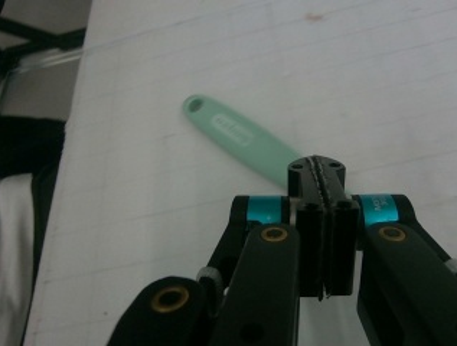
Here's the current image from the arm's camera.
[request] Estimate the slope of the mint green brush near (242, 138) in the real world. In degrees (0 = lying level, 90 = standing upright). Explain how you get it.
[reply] Ends: right (294, 174); left (186, 99)
Axis, left to right (right, down, forward): [0.67, 0.53, -0.52]
Up: [-0.32, -0.42, -0.85]
Result: 0°
